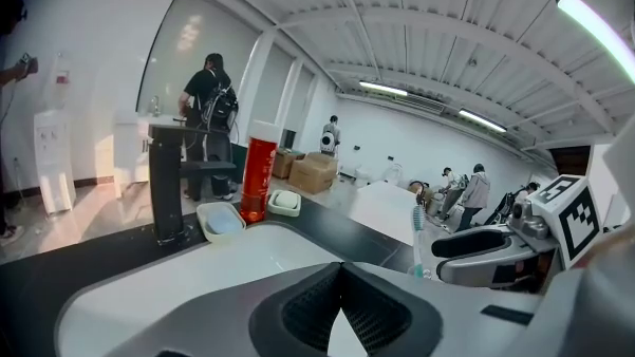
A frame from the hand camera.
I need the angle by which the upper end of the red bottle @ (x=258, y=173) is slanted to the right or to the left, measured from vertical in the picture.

to the right by 10°

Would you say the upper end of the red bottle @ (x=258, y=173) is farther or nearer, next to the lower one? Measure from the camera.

nearer

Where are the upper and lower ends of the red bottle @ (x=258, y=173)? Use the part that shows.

(x=268, y=123) and (x=251, y=223)

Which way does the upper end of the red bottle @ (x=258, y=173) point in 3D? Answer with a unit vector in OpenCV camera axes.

(0.26, -0.93, -0.26)

